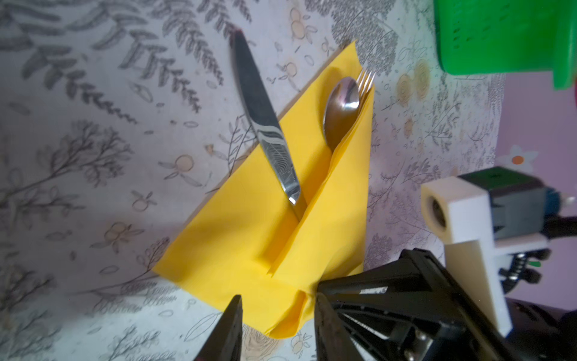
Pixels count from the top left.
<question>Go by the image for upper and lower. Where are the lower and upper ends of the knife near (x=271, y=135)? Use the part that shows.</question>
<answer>(x=304, y=218) and (x=229, y=33)</answer>
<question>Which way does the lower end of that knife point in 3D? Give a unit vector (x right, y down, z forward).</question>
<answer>x=0.37, y=0.86, z=0.36</answer>
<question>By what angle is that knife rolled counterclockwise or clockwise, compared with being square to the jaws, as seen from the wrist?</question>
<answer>23° counterclockwise</answer>
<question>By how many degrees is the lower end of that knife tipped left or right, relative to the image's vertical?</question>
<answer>22° right</answer>
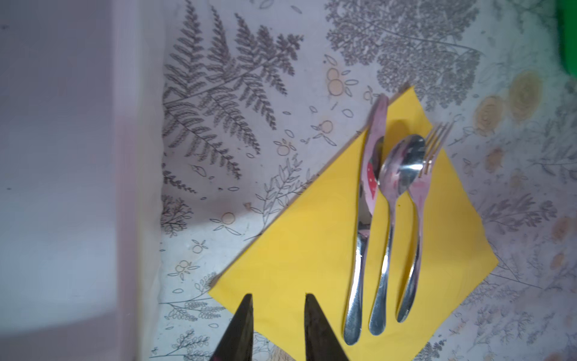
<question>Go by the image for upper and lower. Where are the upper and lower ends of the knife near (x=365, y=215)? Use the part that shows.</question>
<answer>(x=379, y=94) and (x=349, y=345)</answer>
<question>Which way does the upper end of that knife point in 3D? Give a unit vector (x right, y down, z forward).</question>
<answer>x=0.05, y=-0.99, z=-0.15</answer>
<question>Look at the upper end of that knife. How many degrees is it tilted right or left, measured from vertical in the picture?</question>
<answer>7° right</answer>
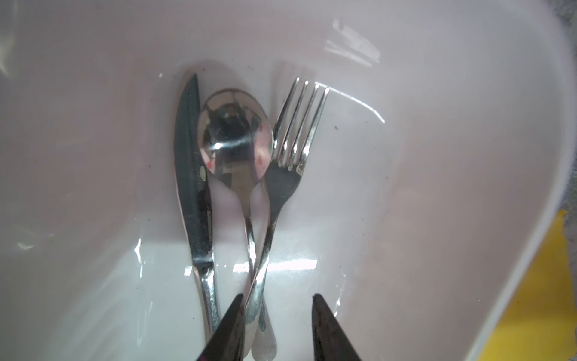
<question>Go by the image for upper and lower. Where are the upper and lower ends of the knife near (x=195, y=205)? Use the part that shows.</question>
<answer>(x=178, y=72) and (x=213, y=340)</answer>
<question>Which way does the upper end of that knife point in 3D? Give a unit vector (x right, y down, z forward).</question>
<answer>x=0.02, y=-0.96, z=-0.28</answer>
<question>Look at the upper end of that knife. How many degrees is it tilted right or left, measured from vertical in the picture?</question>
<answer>7° left</answer>
